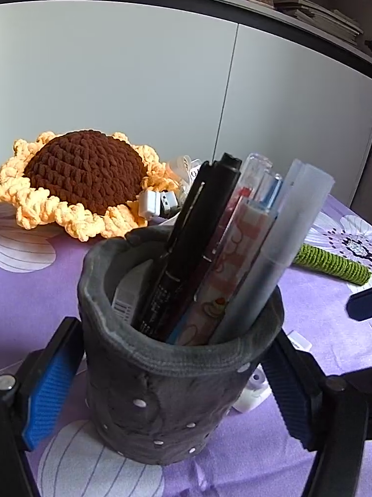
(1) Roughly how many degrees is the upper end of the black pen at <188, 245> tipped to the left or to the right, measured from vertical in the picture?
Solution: right by 27°
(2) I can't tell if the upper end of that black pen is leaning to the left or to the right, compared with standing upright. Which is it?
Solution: right
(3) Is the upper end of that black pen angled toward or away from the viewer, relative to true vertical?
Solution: away
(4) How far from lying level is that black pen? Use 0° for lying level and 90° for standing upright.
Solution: 68°
